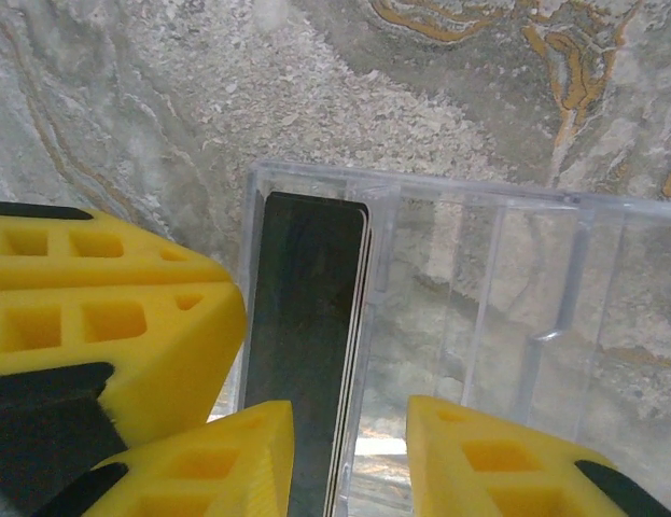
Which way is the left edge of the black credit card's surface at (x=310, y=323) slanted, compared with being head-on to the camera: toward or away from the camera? away
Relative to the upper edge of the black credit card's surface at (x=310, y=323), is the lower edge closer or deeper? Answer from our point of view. deeper
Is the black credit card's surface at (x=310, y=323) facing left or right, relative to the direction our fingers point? left
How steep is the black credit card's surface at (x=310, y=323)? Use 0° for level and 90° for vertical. 4 degrees
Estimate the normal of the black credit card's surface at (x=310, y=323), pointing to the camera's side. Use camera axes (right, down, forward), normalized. x=-0.25, y=0.17, z=-0.95
